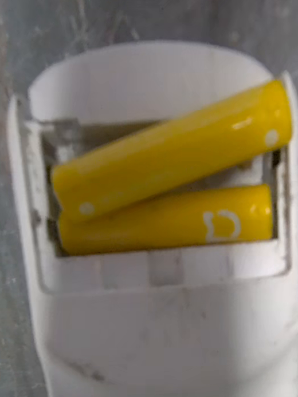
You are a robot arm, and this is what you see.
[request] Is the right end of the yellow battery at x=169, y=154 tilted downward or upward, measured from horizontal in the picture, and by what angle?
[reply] upward by 22 degrees
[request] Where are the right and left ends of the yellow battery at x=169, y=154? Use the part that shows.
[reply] x=289, y=105 and x=57, y=200
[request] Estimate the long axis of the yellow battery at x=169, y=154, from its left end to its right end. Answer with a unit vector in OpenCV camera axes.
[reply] [0.93, -0.34, -0.13]
